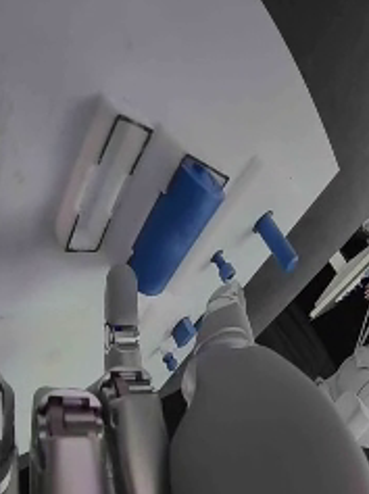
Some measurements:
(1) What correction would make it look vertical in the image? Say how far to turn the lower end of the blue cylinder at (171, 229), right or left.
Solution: Turn it right by 31°.
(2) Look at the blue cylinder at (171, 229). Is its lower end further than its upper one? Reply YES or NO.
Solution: YES
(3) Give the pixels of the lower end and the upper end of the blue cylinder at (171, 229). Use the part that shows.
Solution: (137, 287) and (207, 171)
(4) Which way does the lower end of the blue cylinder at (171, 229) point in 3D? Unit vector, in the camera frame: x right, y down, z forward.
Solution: [-0.56, 0.69, 0.46]
